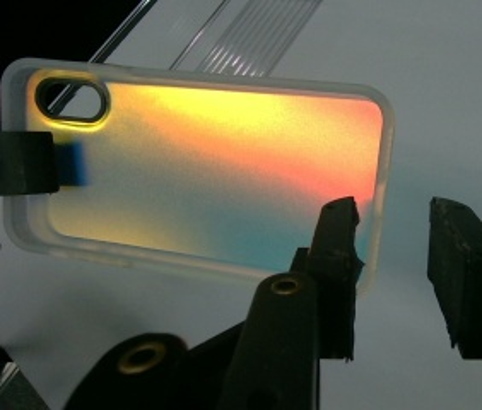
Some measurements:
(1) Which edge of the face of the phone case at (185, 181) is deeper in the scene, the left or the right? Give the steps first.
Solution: Normal (right, down, forward): x=-0.36, y=0.17, z=-0.92
Result: left
